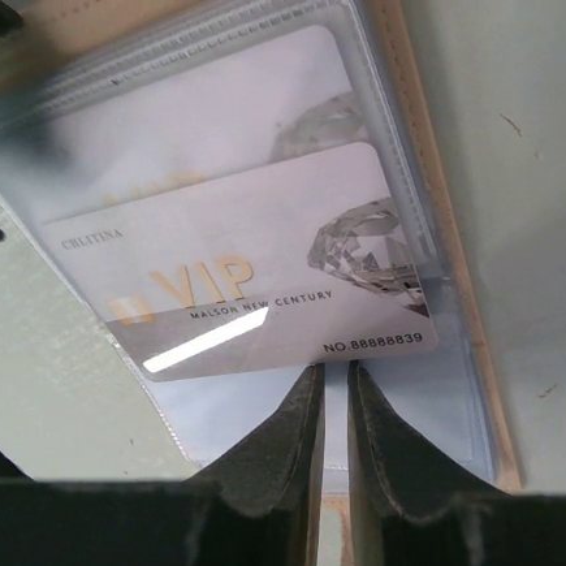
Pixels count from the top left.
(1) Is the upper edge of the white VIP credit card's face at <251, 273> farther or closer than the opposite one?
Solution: closer
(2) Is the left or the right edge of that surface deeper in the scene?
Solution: left
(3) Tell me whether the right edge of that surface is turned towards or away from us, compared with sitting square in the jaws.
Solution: towards
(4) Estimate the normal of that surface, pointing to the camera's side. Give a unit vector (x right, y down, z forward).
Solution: (-0.28, 0.58, -0.76)
